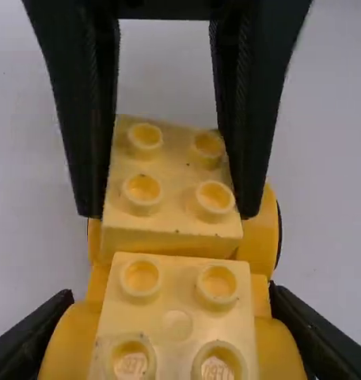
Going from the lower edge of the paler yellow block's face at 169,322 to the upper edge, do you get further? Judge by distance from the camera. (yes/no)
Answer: Yes.
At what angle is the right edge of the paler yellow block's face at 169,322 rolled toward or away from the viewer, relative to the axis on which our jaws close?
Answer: Away from the viewer by 3 deg.
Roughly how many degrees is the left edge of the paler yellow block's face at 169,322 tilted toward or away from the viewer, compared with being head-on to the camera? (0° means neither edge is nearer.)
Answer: Toward the viewer by 3 deg.
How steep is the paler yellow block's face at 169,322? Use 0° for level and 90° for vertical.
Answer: 2 deg.
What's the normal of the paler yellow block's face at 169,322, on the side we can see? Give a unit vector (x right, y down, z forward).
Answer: [0.07, -0.61, -0.79]
